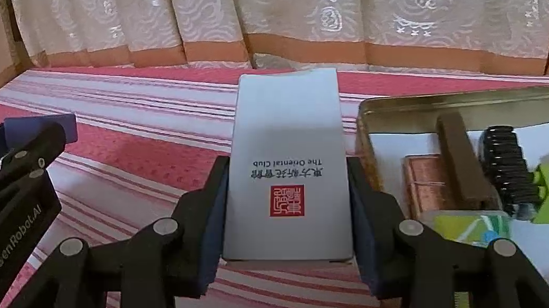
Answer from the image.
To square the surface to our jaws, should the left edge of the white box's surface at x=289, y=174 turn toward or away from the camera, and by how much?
turn it toward the camera by 5°
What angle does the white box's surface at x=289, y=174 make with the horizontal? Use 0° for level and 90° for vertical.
24°
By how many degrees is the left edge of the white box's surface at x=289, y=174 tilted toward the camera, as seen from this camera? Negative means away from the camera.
-5
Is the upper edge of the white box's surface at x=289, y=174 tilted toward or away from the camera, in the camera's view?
away
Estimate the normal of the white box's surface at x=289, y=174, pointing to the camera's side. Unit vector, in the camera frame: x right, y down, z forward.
x=-0.12, y=-0.44, z=-0.89
